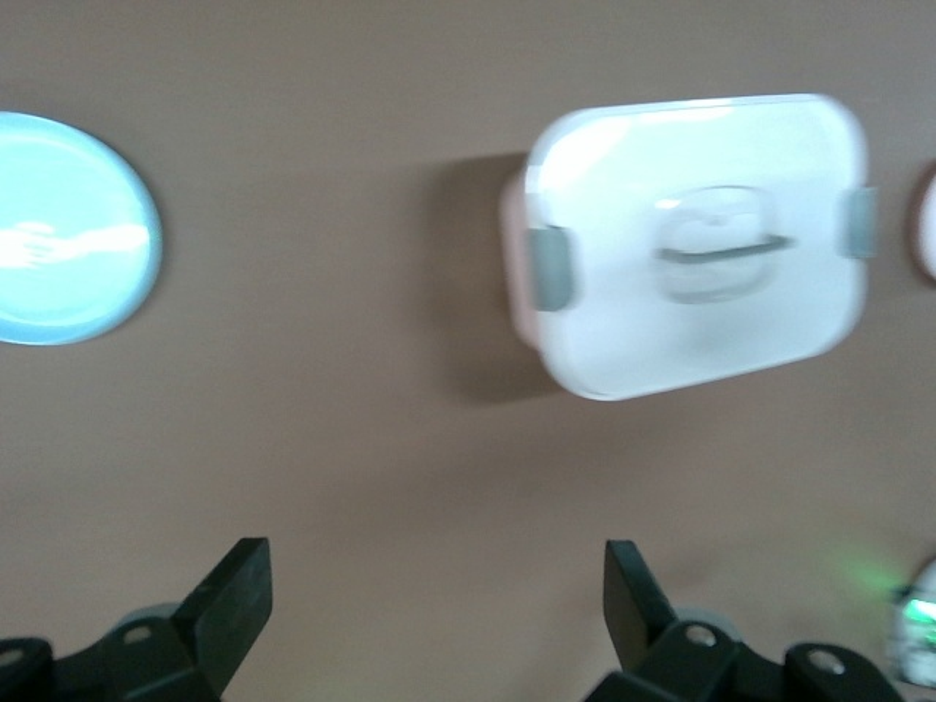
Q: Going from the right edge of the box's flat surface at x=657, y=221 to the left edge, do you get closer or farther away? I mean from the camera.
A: closer
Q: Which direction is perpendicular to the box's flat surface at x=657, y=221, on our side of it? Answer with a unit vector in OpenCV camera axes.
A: (0.29, 0.14, -0.94)
